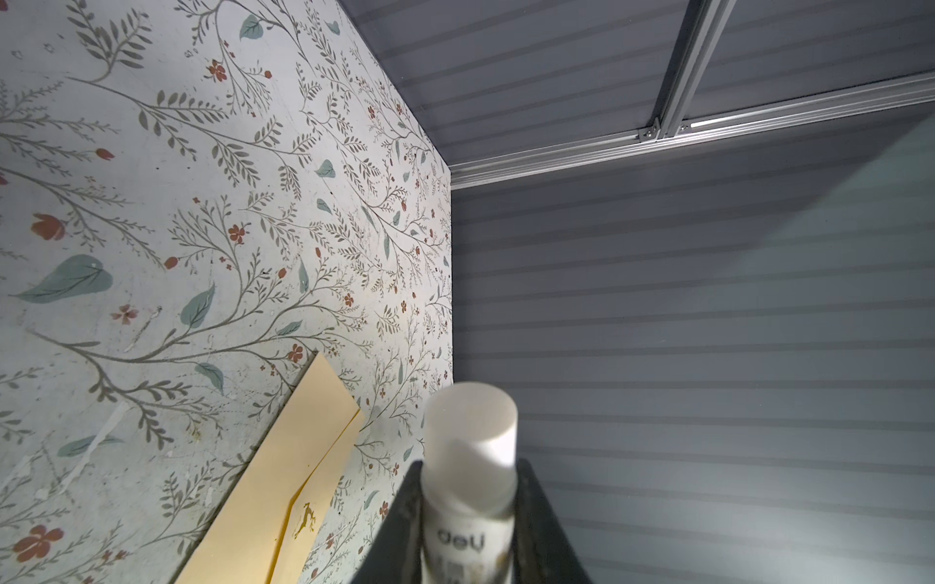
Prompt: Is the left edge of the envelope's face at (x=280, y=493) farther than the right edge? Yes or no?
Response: No

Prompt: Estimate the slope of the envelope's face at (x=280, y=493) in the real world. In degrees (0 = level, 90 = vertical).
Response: 1°

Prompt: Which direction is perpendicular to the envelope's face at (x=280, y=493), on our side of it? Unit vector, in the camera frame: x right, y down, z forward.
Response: x=0.95, y=-0.05, z=-0.30

